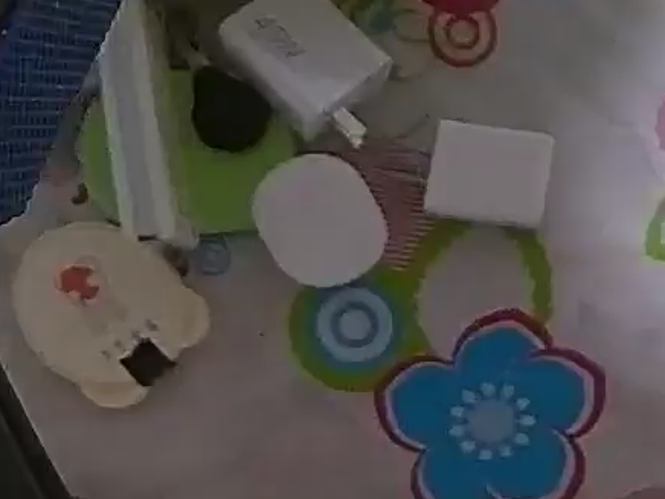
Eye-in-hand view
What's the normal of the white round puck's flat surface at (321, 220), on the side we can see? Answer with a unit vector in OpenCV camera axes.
[0.05, 0.07, -1.00]
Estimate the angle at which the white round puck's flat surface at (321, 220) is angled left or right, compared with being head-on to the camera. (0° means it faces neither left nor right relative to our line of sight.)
Right by 2 degrees.
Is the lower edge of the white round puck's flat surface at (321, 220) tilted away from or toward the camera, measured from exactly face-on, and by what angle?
Away by 2 degrees.
